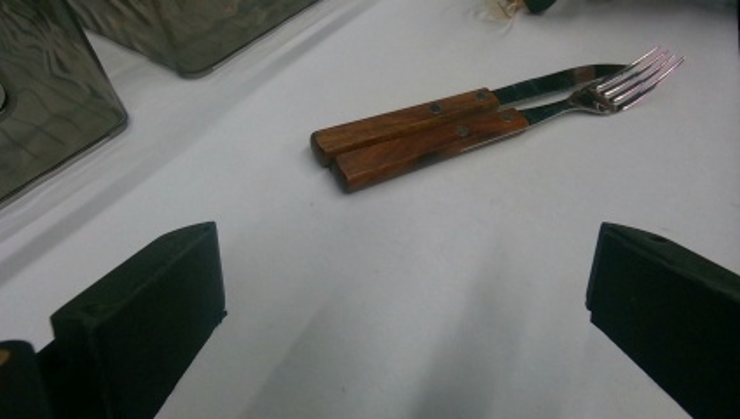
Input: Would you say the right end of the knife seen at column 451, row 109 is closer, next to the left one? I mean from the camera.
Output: no
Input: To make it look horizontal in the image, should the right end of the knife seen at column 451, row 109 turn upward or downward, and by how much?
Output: turn it downward by 15 deg
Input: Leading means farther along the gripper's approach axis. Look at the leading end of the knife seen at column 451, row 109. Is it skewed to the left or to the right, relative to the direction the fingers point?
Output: to the right
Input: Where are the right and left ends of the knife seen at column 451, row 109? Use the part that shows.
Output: column 622, row 65 and column 311, row 146
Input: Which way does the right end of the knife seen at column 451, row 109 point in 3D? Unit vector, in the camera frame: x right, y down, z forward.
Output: (0.88, -0.31, 0.36)
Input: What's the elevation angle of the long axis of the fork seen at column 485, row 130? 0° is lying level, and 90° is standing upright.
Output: 2 deg
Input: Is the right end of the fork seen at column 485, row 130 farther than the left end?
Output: yes
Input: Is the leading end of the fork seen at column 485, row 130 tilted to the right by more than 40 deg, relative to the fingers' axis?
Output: yes
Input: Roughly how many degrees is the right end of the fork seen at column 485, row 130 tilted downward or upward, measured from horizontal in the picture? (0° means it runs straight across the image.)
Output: upward by 16 deg
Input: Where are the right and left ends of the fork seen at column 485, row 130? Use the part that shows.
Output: column 686, row 71 and column 333, row 174
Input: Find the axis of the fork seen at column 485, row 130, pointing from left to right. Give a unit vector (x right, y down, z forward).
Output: (0.89, -0.30, 0.34)
